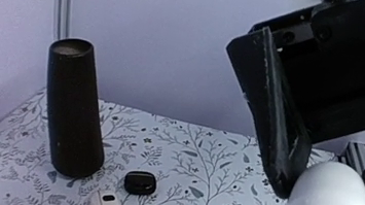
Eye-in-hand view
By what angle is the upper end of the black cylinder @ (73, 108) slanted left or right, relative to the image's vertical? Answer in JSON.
{"direction": "left", "degrees": 4}
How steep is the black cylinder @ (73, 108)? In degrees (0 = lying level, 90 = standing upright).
87 deg.
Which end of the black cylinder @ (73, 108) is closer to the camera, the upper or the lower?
The upper end.
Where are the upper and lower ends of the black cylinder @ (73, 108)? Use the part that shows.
(71, 39) and (81, 177)
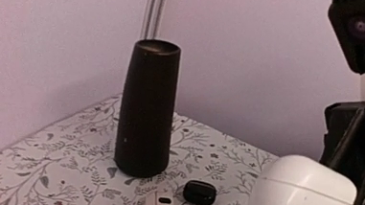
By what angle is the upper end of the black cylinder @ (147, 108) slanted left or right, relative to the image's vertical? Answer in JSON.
{"direction": "right", "degrees": 8}
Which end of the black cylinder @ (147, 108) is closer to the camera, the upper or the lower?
The upper end.
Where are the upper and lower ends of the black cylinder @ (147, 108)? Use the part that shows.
(158, 40) and (139, 177)
